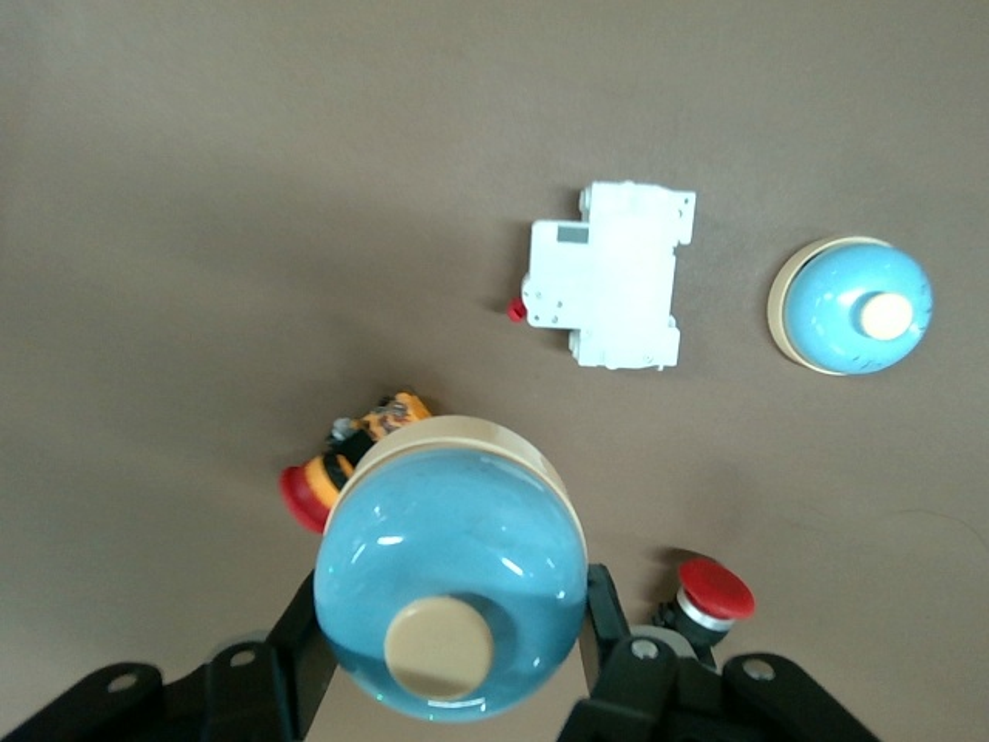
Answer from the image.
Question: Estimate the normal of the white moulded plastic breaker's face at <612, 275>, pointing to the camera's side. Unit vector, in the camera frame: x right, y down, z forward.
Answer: (-0.03, 0.23, -0.97)

